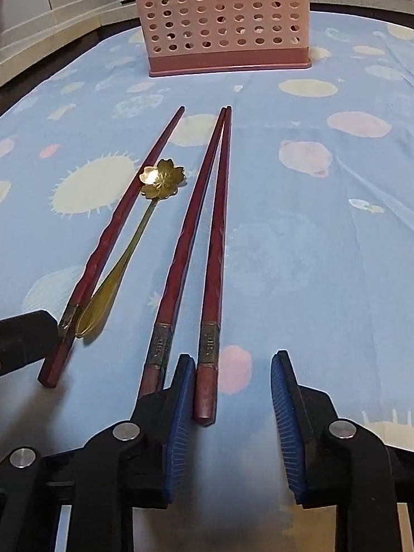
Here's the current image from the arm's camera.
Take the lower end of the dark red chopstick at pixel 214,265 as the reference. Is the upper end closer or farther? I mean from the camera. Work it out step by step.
Ends: upper 229,106; lower 203,425
Axis, lower to upper (right, down, forward): [0.07, -0.78, 0.62]
Result: Farther.
